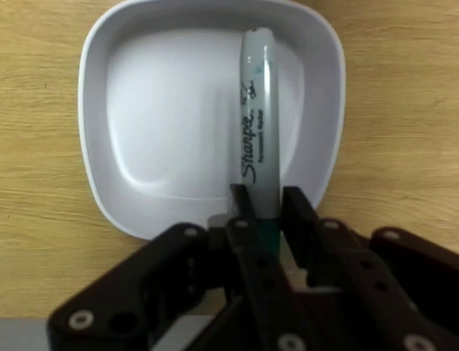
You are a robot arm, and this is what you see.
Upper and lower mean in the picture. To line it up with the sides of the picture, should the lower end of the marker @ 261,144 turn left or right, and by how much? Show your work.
Ends: lower 266,254; upper 255,28
Result: Turn it 3° left.
